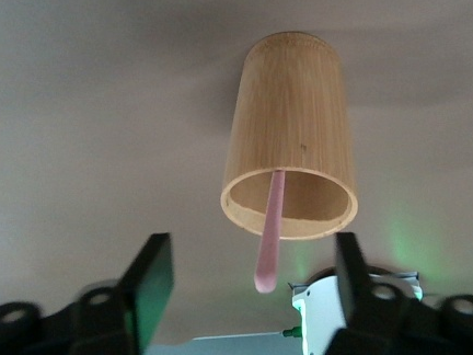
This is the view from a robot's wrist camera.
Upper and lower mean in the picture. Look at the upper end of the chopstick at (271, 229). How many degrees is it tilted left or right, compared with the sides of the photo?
Right by 7°.
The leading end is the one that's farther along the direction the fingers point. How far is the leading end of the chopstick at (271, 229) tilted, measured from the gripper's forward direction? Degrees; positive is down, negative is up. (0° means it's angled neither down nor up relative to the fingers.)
-17
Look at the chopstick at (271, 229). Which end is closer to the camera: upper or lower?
Lower.
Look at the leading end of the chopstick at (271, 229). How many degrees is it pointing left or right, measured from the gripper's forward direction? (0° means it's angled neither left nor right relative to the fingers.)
Right by 5°.
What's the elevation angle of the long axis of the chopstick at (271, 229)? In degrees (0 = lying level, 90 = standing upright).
71°.
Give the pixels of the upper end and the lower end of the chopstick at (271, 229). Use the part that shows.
(279, 170) and (263, 293)
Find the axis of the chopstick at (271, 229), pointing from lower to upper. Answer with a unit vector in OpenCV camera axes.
x=0.16, y=-0.57, z=0.81
